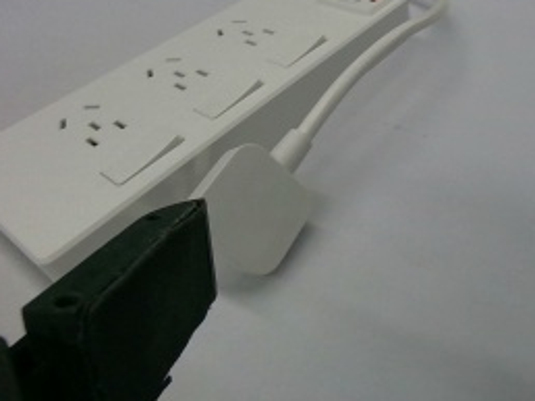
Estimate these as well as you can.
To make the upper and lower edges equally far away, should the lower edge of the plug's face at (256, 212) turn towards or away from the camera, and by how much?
Turn it towards the camera by 1 deg
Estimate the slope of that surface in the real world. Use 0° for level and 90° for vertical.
59 deg
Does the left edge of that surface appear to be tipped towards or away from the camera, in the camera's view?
Towards
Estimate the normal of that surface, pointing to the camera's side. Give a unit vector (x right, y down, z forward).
x=0.48, y=-0.01, z=-0.88
